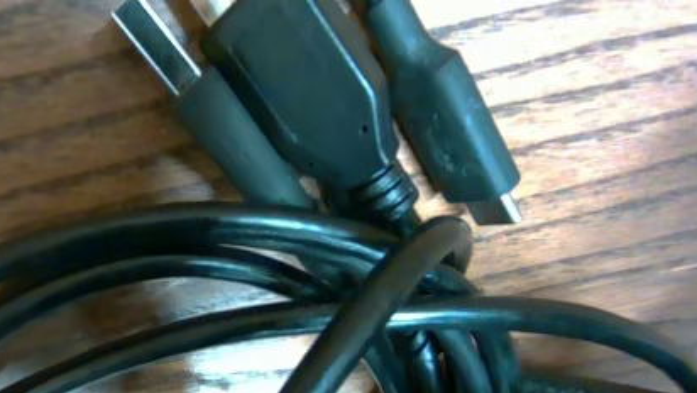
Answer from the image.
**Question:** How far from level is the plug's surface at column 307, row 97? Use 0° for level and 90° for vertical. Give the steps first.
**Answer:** Normal (right, down, forward): x=0.03, y=0.32, z=-0.95
Up: x=0.40, y=0.21, z=-0.89
Result: 23 degrees.

